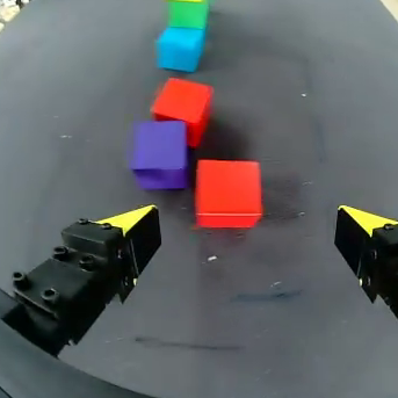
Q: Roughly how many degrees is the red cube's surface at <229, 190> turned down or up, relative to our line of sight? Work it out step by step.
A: Normal (right, down, forward): [-0.04, -0.28, -0.96]
Result: up by 18°
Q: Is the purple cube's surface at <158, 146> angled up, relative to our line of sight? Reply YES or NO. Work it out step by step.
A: Normal (right, down, forward): [-0.03, -0.30, -0.95]
Result: YES
